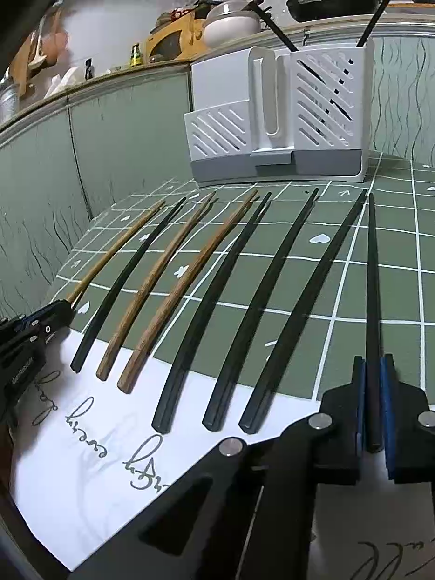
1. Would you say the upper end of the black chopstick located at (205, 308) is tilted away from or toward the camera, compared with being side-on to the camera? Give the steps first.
Ends: upper (271, 193); lower (159, 432)
Axis, lower to upper (right, down, forward): (0.35, -0.66, 0.66)
Result: Away from the camera
